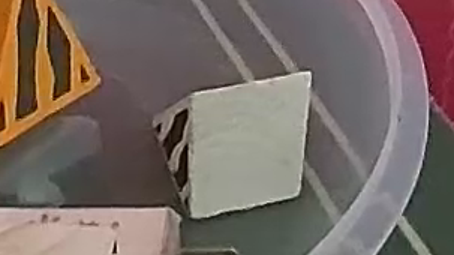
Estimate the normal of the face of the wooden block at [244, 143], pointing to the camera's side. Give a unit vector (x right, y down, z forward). (0.28, 0.63, -0.73)
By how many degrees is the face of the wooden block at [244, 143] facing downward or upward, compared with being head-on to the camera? 42° down.
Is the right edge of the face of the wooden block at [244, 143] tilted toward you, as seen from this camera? No.
